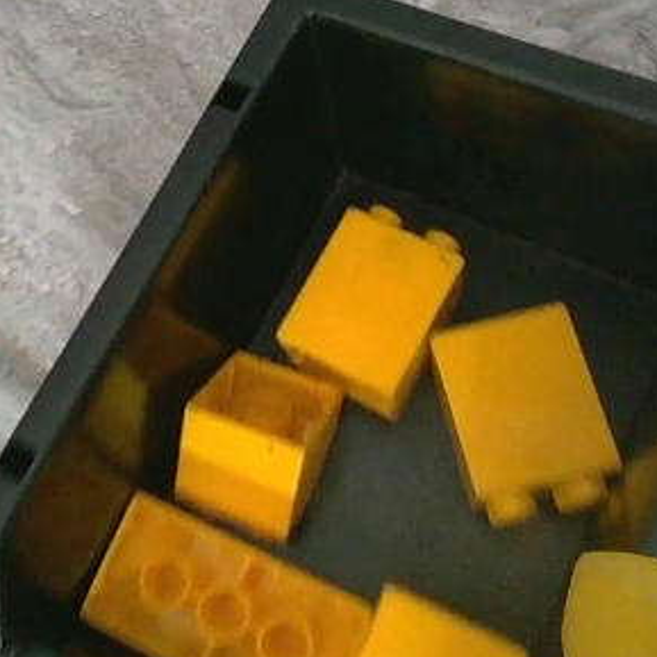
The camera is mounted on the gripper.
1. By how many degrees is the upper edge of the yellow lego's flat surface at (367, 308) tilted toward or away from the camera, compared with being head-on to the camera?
18° away from the camera
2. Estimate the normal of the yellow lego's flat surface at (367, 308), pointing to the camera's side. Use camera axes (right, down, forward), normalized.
(-0.11, -0.28, -0.95)
